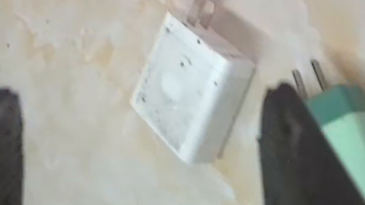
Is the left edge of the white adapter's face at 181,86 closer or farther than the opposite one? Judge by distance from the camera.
farther
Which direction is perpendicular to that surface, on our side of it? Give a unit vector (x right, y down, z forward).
[-0.61, -0.02, -0.79]
